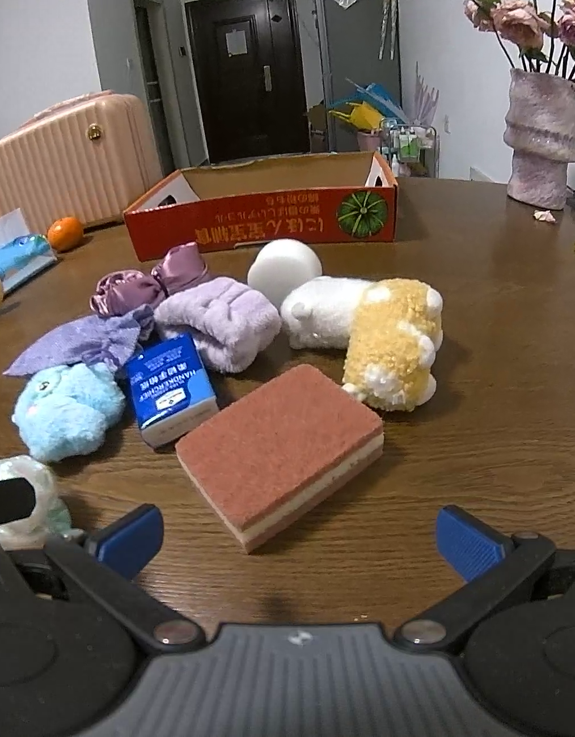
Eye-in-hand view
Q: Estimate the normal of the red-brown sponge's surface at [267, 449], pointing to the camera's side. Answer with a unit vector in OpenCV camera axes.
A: [-0.12, -0.75, -0.65]
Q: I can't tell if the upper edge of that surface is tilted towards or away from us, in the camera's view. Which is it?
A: away from us
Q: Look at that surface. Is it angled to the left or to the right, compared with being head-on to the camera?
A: to the left
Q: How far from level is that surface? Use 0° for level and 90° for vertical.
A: 1°
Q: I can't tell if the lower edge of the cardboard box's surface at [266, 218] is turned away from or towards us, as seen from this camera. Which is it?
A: away from us
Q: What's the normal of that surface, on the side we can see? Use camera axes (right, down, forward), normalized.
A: [-0.08, 0.67, -0.74]
